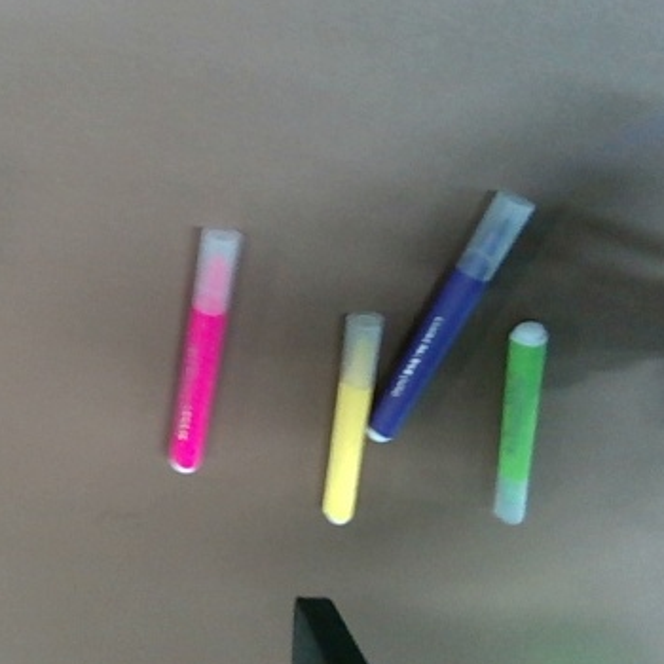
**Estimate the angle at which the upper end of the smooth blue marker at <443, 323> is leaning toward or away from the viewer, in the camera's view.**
20 deg toward

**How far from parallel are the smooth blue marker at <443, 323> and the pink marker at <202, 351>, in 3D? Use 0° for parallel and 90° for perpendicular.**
12 deg

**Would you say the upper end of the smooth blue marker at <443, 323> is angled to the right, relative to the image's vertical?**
yes

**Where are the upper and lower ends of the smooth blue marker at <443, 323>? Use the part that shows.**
<519, 197> and <372, 439>

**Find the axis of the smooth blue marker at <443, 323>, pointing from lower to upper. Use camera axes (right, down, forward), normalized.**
[0.41, -0.82, -0.40]

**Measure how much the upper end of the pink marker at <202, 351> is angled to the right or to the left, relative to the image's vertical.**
9 deg right

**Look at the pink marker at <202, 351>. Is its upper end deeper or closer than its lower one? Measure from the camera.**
closer

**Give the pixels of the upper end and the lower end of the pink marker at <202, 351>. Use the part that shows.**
<222, 228> and <181, 473>

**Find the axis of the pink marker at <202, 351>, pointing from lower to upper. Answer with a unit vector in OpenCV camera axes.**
[0.22, -0.84, -0.49]

